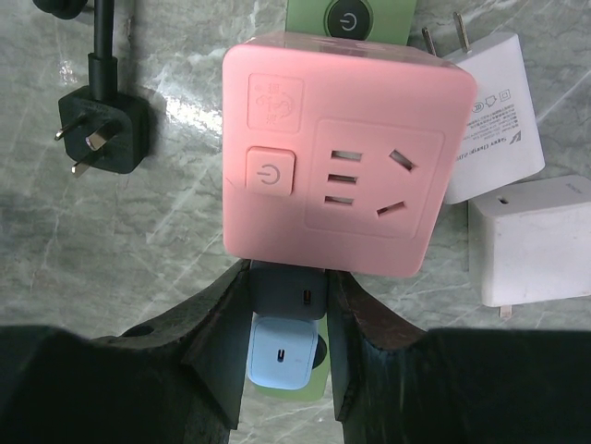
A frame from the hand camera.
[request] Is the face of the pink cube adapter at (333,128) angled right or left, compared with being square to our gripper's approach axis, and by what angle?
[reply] 3° left
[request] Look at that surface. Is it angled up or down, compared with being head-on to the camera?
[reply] down
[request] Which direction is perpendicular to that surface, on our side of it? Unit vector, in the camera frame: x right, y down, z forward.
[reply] [-0.08, 0.48, -0.87]
